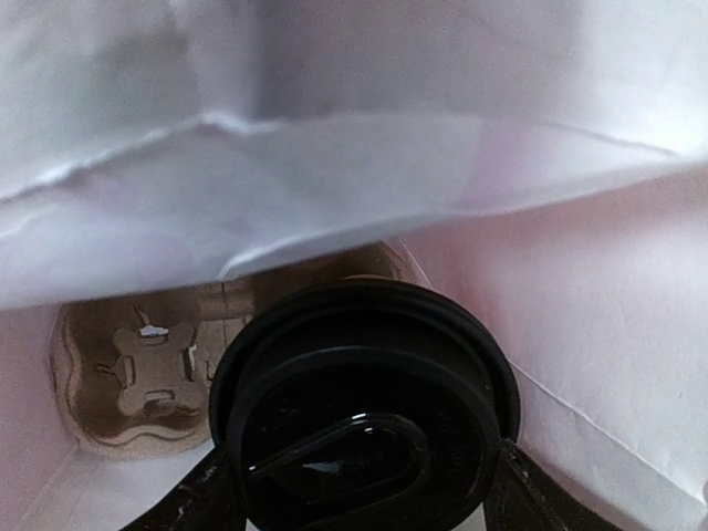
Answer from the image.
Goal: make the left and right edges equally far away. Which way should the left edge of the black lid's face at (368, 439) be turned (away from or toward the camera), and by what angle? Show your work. Normal (right, down, forward): (0.00, 0.13, -0.99)
Result: turn it away from the camera by 3°
